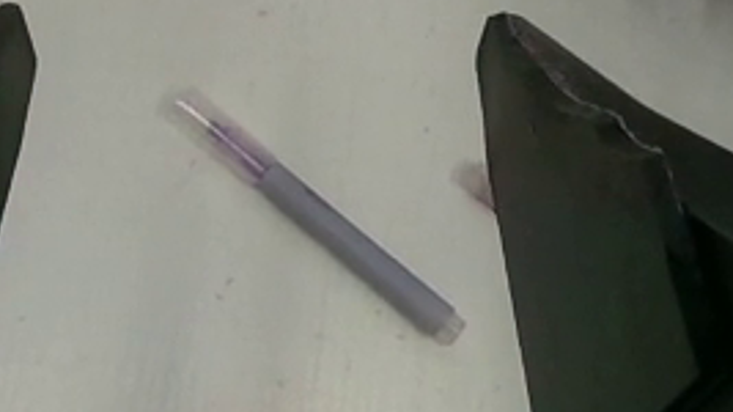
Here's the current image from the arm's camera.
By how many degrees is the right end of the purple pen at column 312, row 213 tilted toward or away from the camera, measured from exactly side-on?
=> toward by 5 degrees
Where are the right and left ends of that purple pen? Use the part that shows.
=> column 457, row 336 and column 175, row 95
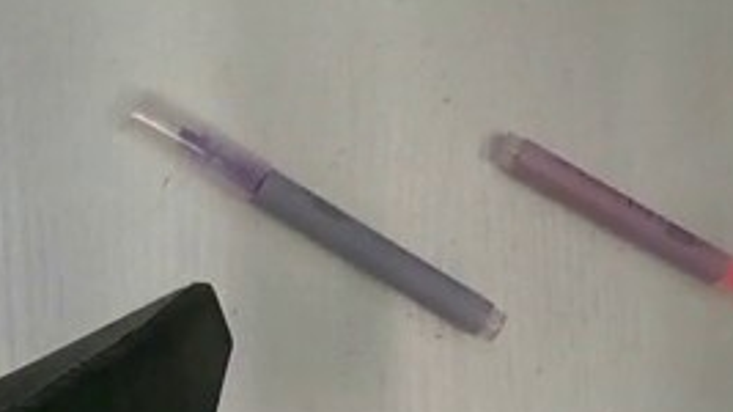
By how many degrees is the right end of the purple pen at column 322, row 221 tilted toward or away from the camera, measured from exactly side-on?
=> away by 3 degrees
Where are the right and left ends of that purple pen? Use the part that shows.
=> column 500, row 331 and column 134, row 105
